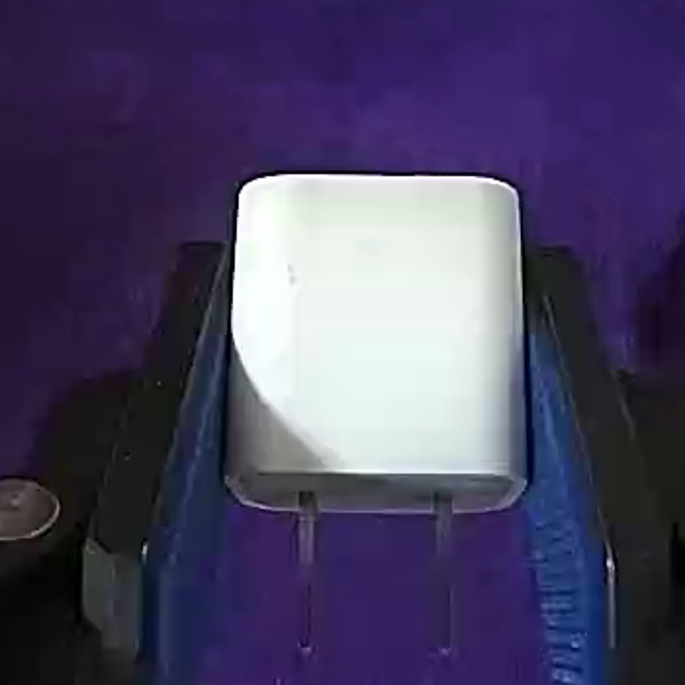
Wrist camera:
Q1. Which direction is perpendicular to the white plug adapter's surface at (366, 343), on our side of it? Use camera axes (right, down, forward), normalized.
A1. (-0.02, -0.21, -0.98)

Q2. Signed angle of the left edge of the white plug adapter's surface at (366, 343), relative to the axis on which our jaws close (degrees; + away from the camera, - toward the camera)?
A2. 0

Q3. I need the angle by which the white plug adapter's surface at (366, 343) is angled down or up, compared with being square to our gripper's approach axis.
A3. 44 degrees up

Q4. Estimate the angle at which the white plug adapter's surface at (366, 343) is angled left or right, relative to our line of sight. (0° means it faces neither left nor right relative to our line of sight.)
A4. 0 degrees

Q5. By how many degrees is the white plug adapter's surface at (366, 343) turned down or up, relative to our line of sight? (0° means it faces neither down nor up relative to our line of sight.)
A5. 12 degrees up

